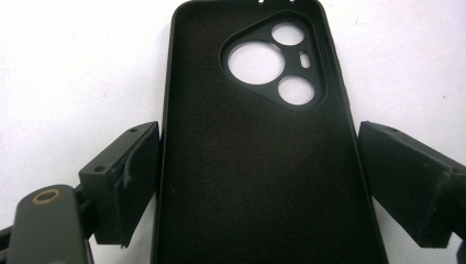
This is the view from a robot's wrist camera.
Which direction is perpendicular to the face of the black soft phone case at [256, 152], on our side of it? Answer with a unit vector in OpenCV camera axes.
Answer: (-0.02, -0.42, -0.91)
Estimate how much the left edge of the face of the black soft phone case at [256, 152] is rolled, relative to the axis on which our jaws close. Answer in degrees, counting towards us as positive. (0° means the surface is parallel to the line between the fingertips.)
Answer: -1
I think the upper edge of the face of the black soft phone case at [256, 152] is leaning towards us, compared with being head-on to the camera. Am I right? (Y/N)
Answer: N
